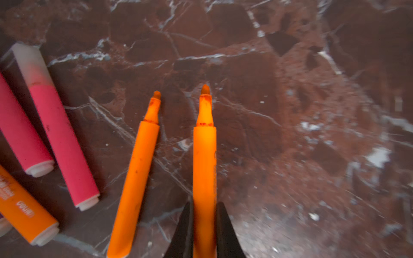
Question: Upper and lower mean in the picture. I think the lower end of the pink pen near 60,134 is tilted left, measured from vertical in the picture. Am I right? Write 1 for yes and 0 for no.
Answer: 0

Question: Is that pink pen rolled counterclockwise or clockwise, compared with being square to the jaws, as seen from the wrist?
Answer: Counterclockwise.

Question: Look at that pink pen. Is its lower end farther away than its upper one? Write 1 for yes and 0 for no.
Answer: 0

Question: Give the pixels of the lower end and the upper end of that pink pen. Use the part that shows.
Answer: 88,208 and 27,44

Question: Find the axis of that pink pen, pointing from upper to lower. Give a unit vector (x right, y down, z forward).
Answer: x=0.45, y=0.89, z=-0.10

